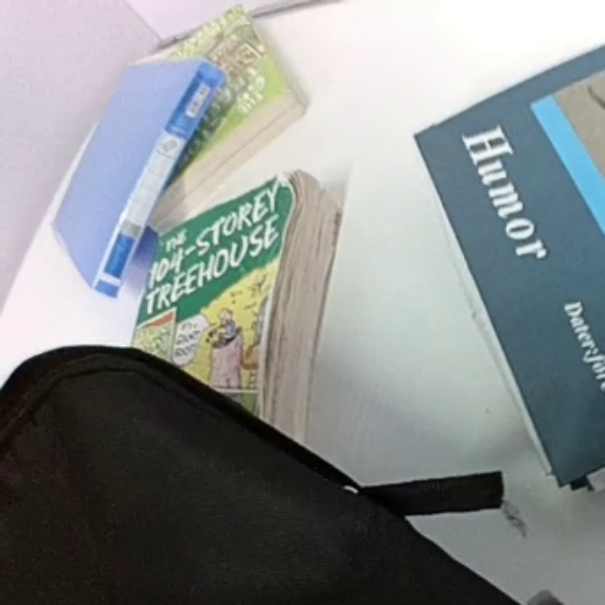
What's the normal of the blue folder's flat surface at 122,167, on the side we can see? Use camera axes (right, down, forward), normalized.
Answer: [-0.75, -0.30, -0.58]
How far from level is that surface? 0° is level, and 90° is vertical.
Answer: 14°
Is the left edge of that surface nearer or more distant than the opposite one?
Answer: More distant
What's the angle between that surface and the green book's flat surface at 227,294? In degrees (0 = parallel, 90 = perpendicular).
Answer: 8°
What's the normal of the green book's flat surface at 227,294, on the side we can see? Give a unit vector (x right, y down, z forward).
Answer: [-0.65, -0.38, -0.66]
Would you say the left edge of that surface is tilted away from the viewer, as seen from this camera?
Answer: Yes
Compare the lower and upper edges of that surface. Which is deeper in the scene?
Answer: The upper edge
